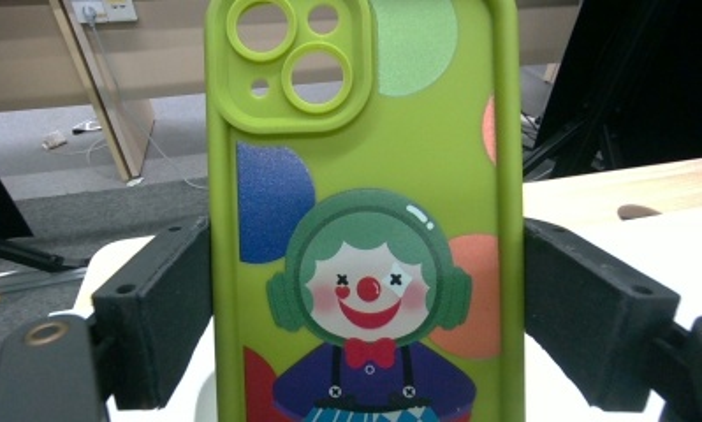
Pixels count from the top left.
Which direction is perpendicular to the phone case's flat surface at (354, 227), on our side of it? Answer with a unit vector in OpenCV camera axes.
x=0.03, y=0.01, z=-1.00
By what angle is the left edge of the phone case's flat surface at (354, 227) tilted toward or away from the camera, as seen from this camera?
2° toward
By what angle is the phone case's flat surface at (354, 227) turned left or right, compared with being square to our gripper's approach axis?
2° left
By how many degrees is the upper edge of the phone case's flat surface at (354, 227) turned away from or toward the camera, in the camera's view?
3° toward
